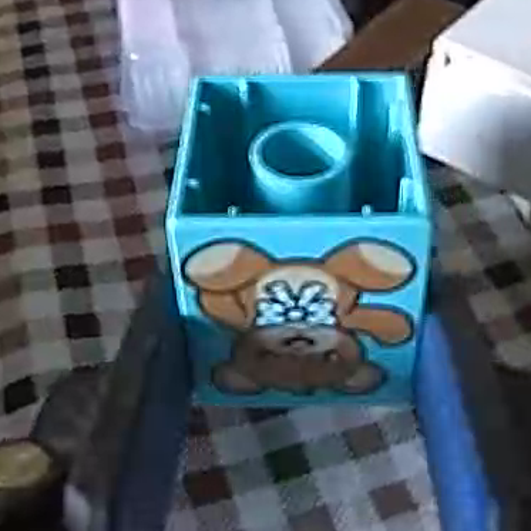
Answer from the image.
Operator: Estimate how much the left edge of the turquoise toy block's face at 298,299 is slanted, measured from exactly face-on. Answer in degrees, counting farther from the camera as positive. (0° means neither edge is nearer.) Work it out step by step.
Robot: Normal (right, down, forward): (-0.03, 0.69, -0.73)
Result: 0
